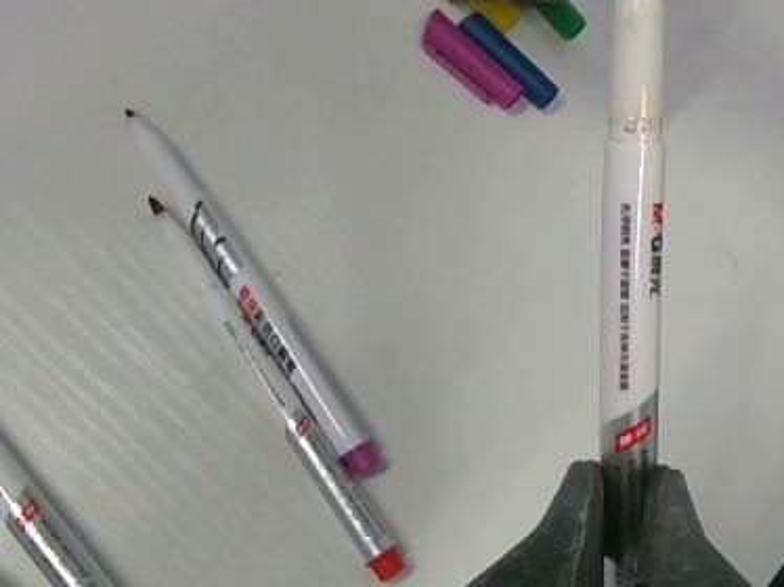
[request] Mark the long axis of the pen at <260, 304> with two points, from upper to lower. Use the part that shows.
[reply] <130, 108> and <372, 473>
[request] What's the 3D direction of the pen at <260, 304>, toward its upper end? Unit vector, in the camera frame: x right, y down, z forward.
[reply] x=-0.51, y=-0.81, z=0.28
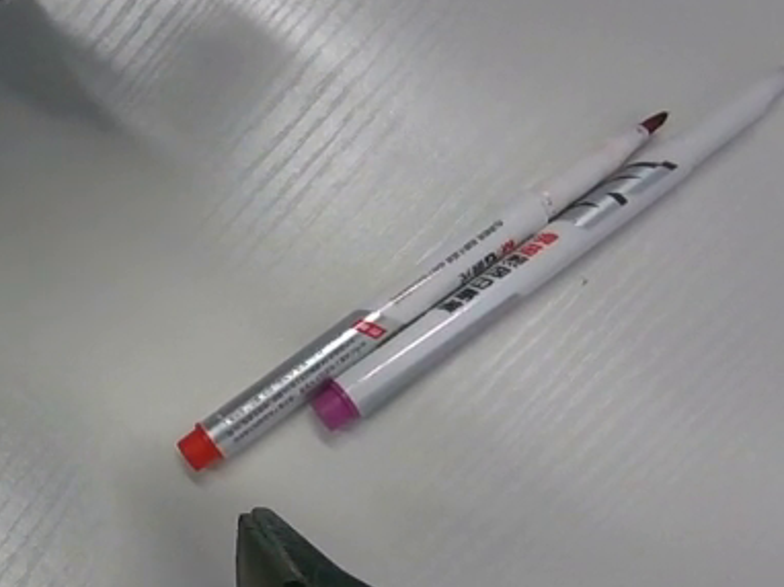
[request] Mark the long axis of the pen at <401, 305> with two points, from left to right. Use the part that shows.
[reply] <186, 459> and <666, 116>
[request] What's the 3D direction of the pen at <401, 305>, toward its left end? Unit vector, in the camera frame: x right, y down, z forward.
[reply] x=-0.78, y=0.57, z=-0.25
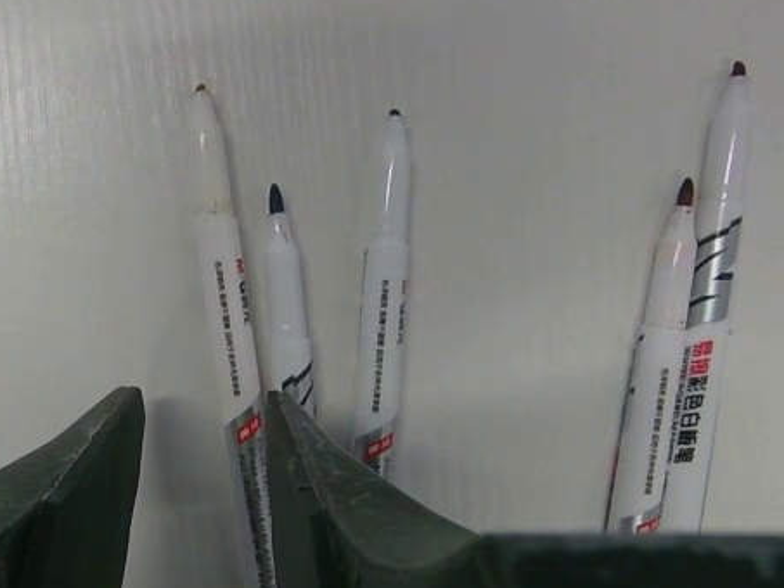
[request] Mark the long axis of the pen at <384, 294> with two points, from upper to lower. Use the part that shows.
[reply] <399, 109> and <370, 473>
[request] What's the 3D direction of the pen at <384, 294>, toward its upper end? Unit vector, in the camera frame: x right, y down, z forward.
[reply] x=0.07, y=-1.00, z=0.03
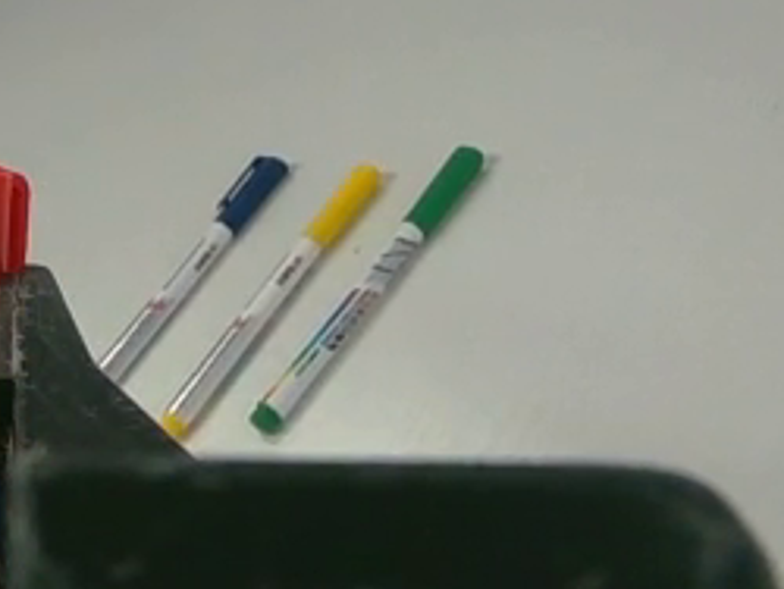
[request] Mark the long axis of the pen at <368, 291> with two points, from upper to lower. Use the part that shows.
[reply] <478, 151> and <259, 429>
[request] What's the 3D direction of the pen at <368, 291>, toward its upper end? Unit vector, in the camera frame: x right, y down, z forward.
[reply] x=0.56, y=-0.73, z=0.38
